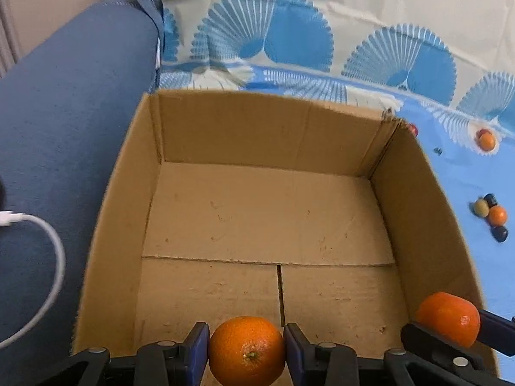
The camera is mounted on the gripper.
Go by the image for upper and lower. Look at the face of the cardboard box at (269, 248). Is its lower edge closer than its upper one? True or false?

True

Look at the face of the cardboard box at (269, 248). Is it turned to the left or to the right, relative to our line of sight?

To the right

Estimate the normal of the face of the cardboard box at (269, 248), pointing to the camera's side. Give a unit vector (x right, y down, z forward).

x=0.13, y=-0.64, z=-0.76

